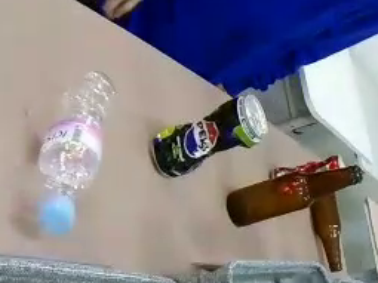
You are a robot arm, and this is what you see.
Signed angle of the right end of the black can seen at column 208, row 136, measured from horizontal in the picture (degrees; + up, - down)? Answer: 24
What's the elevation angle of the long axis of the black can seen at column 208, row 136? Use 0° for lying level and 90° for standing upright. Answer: 87 degrees
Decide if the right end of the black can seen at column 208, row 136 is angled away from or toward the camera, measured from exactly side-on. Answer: Toward the camera
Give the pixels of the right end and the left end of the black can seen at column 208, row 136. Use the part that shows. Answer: column 264, row 113 and column 153, row 162
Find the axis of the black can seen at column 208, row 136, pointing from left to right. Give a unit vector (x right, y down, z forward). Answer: [0.82, -0.36, -0.44]
